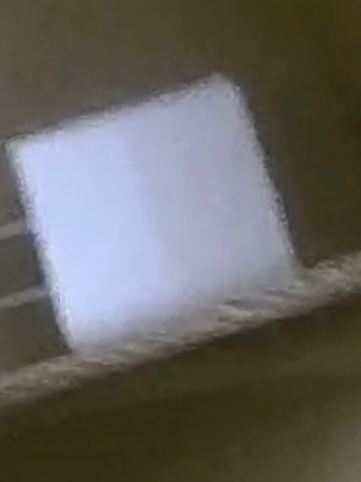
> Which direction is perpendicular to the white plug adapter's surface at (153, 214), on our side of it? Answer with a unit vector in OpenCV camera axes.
x=-0.06, y=-0.17, z=-0.98
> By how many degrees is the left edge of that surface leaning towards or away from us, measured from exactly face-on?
5 degrees away
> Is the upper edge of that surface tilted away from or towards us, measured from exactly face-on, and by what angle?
11 degrees away
